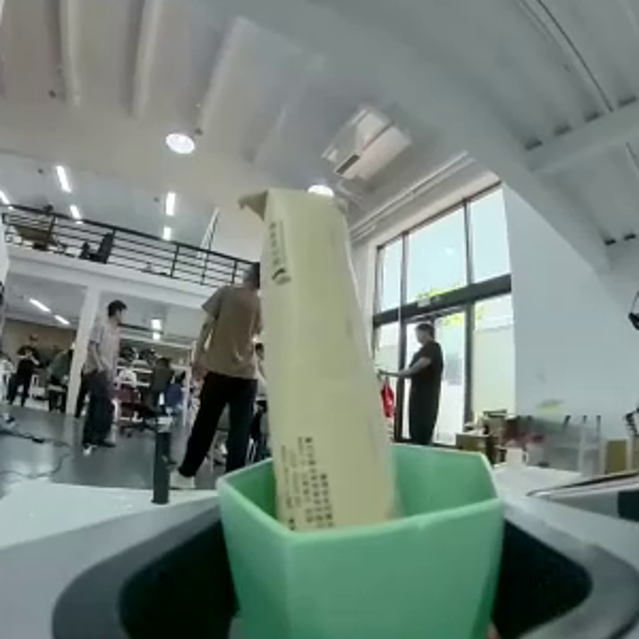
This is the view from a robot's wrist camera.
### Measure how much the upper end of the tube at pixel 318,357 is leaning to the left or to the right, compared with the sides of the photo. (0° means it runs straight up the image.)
left by 6 degrees

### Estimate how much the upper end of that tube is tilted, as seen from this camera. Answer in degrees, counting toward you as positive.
-26

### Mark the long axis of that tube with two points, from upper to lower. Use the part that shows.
302,186 and 339,529

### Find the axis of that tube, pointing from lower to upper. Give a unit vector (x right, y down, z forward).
x=-0.09, y=-0.89, z=0.44

